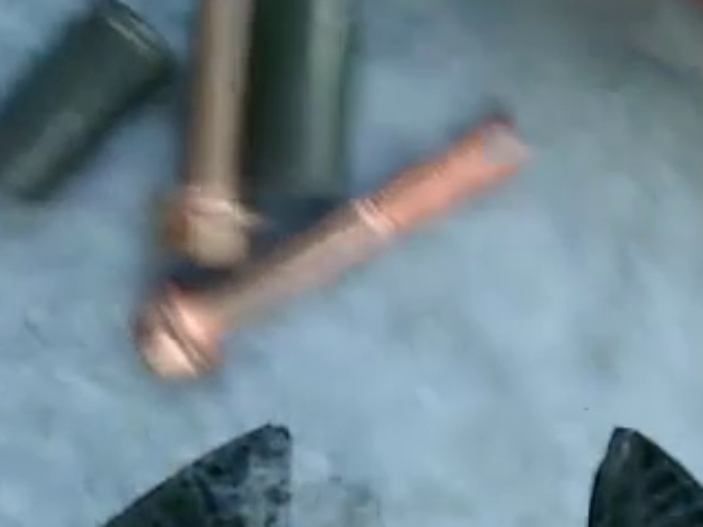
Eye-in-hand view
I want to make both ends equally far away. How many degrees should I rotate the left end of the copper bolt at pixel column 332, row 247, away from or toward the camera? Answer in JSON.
{"turn": "toward", "degrees": 6}

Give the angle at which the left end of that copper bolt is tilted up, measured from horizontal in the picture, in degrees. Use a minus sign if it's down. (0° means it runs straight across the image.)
-30

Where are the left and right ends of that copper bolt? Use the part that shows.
column 143, row 358 and column 520, row 137

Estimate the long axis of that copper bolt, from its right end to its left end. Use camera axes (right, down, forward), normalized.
[-0.86, 0.50, 0.10]

